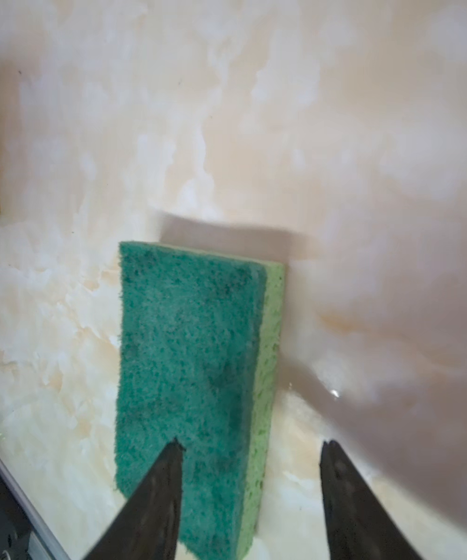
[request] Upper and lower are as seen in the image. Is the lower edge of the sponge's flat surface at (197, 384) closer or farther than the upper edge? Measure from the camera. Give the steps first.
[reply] Normal (right, down, forward): (-0.56, 0.08, -0.83)
Result: Farther
